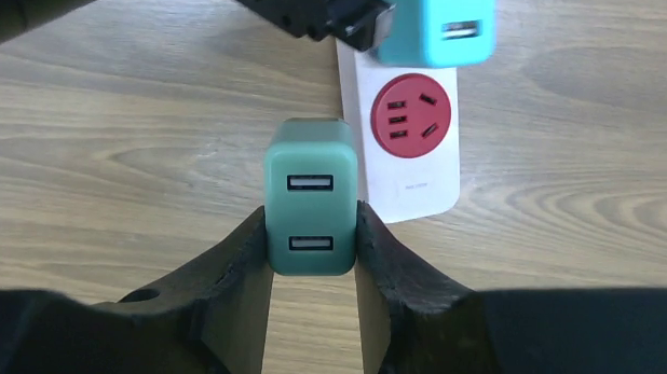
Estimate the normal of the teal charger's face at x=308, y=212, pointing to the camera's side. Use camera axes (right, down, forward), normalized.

[0.02, 0.29, -0.96]

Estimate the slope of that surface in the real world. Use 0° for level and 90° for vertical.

4 deg.

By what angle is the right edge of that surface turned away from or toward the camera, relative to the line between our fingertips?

1 deg away.

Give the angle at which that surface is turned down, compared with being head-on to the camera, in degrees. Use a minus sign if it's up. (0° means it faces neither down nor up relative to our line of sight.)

20

